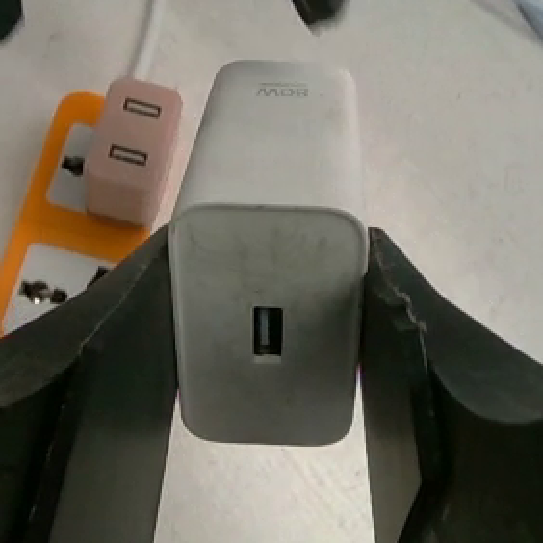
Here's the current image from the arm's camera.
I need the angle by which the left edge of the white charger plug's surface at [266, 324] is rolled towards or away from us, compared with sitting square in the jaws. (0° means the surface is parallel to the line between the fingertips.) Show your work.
Normal (right, down, forward): (-0.04, 0.55, -0.83)
Line between the fingertips: (1.00, 0.01, -0.04)
Result: 0°
